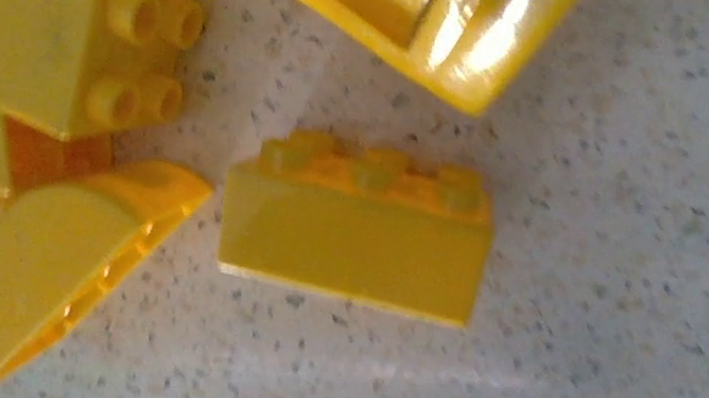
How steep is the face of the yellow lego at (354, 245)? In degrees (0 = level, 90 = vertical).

3°

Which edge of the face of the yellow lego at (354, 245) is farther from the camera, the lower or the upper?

lower

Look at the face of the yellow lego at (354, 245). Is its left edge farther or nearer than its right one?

farther

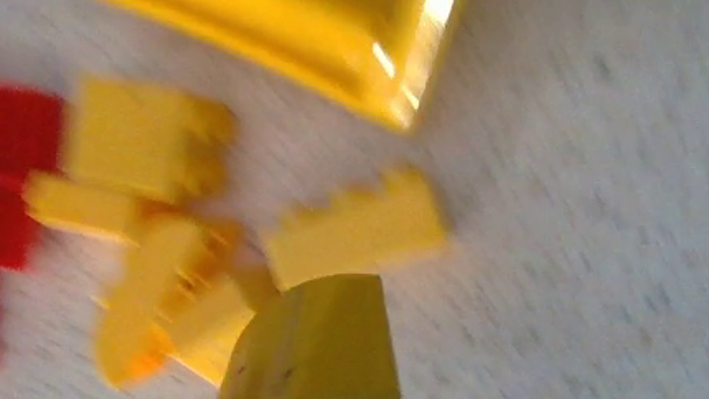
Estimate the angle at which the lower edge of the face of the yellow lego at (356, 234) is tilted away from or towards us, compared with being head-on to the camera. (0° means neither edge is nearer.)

1° towards

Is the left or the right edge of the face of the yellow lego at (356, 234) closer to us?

right

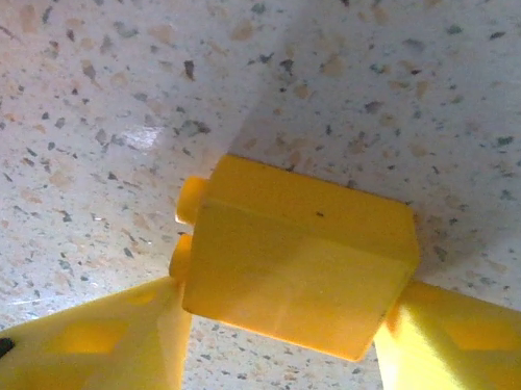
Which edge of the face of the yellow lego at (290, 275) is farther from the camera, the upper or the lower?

lower

